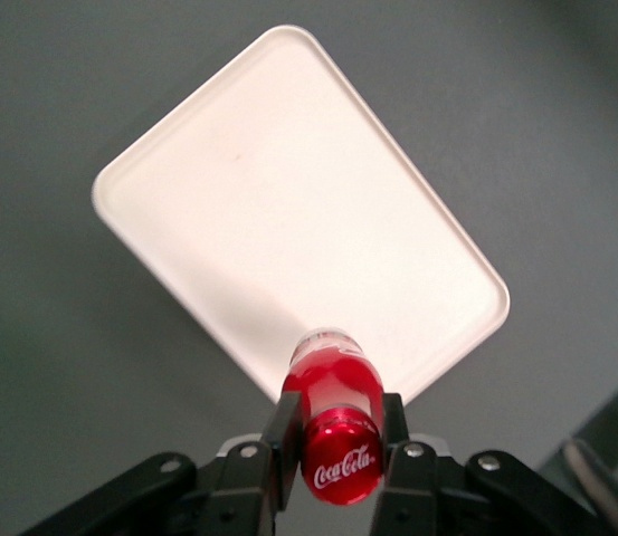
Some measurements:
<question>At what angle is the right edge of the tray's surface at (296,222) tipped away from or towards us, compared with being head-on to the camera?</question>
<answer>Towards by 2 degrees</answer>
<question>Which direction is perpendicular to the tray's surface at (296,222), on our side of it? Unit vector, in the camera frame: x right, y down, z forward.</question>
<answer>x=0.00, y=0.12, z=-0.99</answer>
